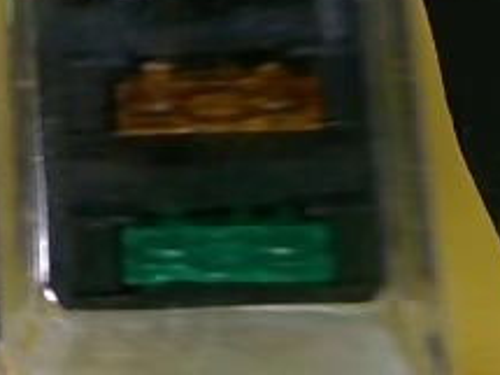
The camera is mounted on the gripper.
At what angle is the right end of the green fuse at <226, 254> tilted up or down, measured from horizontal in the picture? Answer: 1° up.
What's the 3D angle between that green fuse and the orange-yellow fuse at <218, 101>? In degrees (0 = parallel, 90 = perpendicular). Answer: 2°.
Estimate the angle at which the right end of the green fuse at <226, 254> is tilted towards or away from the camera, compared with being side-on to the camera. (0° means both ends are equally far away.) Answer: 3° away.
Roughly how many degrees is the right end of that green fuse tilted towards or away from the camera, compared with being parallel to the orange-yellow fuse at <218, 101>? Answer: 2° away.
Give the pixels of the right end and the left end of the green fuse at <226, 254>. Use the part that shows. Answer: <334, 252> and <122, 255>
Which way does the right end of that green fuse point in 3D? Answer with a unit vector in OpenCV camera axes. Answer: [1.00, -0.04, 0.08]
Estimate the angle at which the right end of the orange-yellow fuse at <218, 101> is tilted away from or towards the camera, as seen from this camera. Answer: 1° away.
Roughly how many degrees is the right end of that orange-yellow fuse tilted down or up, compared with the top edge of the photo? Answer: 2° up.
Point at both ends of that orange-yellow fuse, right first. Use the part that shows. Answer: <322, 98> and <116, 104>
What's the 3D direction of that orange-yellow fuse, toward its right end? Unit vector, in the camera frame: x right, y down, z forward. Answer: [1.00, -0.05, 0.05]
